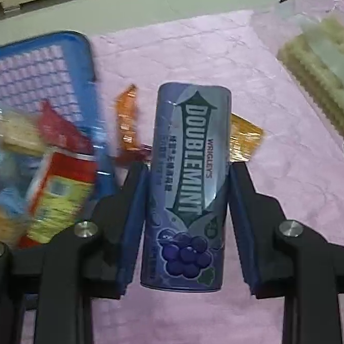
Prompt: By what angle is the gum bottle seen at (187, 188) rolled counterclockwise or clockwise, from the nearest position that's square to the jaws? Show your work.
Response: Ends: upper (195, 83); lower (179, 292)
Axis, lower to upper (right, down, forward): [0.09, -0.99, 0.13]
Fingers: [0.03, -0.51, 0.86]
Result: clockwise by 6 degrees

